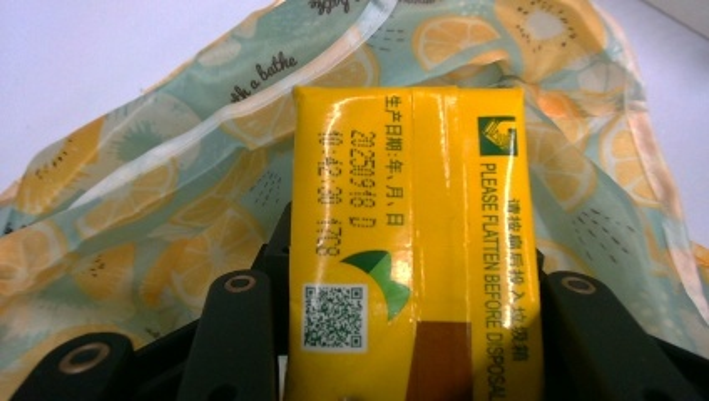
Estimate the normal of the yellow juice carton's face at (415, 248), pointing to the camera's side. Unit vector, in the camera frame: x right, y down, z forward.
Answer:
[0.01, -0.15, -0.99]
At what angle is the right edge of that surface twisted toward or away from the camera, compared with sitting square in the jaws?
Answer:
1° away
